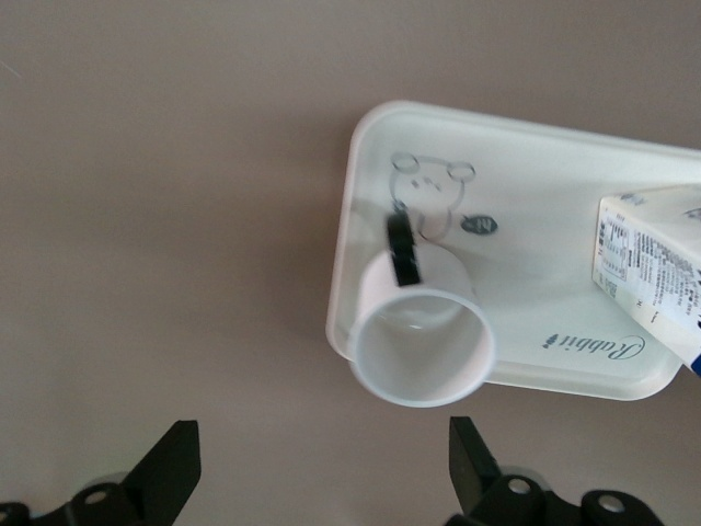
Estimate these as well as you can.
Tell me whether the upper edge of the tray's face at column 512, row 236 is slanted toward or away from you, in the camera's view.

Toward

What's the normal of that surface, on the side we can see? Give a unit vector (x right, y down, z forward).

x=-0.05, y=0.43, z=-0.90

